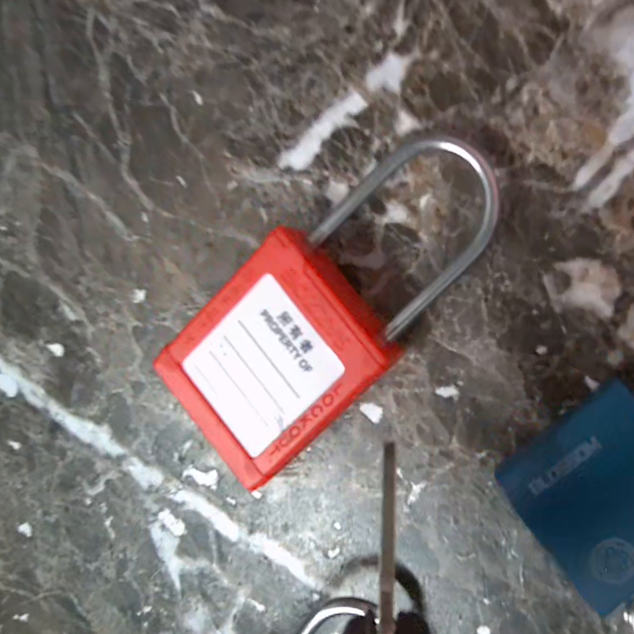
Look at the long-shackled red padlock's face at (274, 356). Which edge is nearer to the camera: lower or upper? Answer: upper
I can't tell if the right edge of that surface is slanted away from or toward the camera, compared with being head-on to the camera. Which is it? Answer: toward
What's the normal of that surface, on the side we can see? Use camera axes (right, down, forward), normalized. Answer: x=-0.32, y=0.08, z=-0.94
